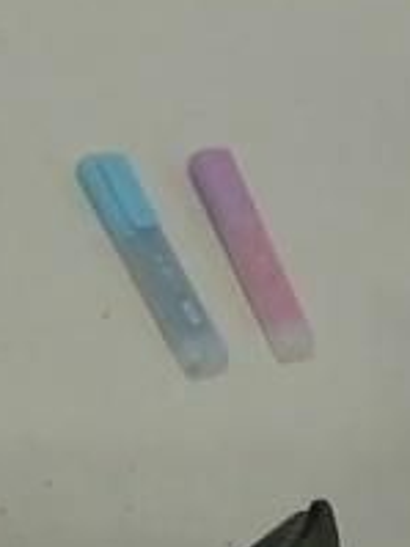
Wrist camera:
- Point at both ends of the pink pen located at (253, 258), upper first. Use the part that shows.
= (204, 149) and (300, 362)
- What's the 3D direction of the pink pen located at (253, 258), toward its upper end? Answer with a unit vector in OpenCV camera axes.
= (-0.37, -0.89, 0.27)
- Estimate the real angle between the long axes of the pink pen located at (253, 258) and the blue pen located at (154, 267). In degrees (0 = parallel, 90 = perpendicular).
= 4°
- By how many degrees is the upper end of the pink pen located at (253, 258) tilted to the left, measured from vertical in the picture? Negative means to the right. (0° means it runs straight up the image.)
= 24
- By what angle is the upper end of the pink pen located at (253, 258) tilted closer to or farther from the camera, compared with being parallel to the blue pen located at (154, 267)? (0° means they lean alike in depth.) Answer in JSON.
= {"direction": "closer", "degrees": 1}
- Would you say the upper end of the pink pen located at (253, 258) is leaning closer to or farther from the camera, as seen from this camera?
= Farther
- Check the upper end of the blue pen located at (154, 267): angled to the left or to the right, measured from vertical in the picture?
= Left
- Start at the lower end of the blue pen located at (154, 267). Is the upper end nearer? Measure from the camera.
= No
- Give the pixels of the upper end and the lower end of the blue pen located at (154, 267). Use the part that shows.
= (92, 152) and (213, 376)
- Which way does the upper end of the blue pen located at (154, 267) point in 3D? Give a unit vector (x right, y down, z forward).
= (-0.44, -0.85, 0.28)
